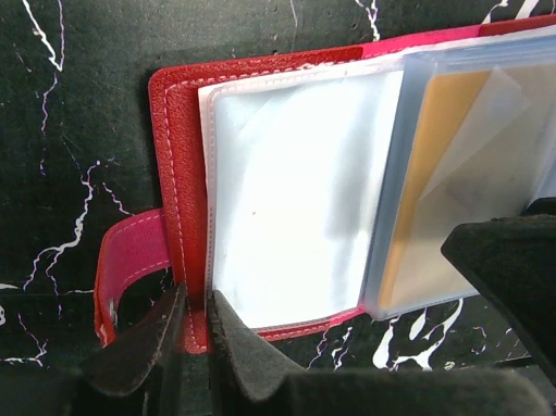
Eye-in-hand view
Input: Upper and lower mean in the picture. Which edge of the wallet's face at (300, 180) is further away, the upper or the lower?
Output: Lower.
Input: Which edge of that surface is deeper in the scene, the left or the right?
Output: Right.
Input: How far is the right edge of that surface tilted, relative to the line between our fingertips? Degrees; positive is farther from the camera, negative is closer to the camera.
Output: 13
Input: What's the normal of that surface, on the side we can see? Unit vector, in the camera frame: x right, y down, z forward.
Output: [0.37, 0.44, -0.82]
